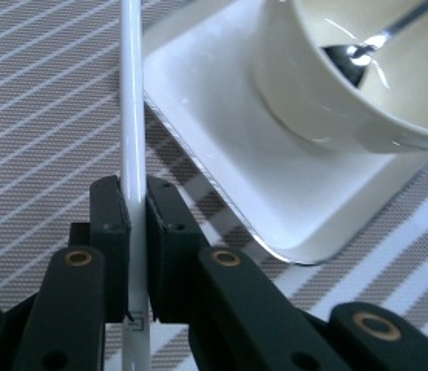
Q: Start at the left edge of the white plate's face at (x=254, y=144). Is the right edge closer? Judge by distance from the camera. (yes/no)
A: No.
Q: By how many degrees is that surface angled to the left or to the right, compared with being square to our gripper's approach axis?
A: Right by 7°.
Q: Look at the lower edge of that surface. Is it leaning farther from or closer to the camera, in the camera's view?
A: Closer.
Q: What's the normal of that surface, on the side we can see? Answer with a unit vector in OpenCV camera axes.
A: (0.42, -0.22, -0.88)
